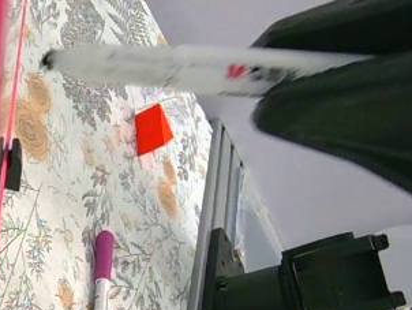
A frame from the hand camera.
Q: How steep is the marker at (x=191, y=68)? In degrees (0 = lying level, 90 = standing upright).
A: 51°
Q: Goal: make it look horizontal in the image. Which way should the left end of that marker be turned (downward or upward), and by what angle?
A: Turn it down by 1°
